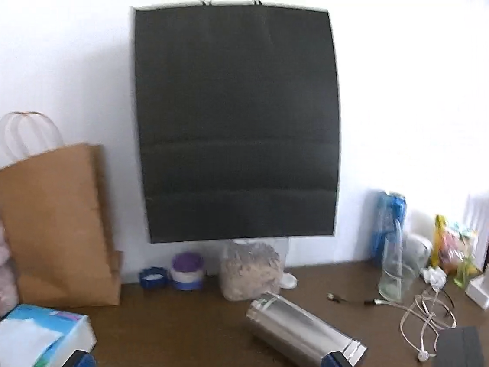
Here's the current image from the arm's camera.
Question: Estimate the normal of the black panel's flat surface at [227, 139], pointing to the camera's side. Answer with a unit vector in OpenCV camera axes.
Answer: x=0.15, y=0.14, z=-0.98

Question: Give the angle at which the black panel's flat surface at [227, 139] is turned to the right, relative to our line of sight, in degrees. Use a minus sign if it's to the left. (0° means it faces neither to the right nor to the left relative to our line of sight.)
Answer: 5

